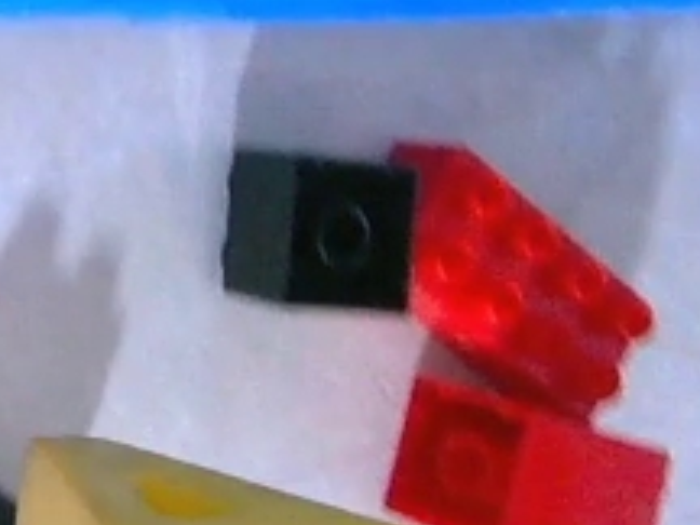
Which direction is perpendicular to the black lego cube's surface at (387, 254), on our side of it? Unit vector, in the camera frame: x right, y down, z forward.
[0.66, 0.13, -0.74]
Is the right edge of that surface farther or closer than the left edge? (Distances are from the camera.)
Farther
